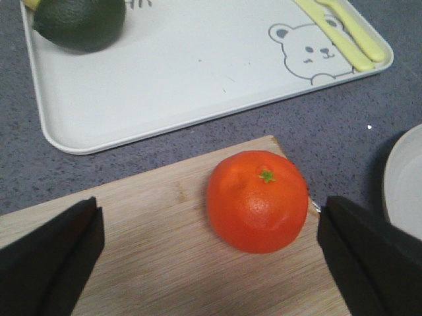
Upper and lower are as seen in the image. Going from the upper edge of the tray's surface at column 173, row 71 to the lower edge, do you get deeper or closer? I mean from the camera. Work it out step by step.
Normal (right, down, forward): (0.10, -0.48, -0.87)
Result: closer
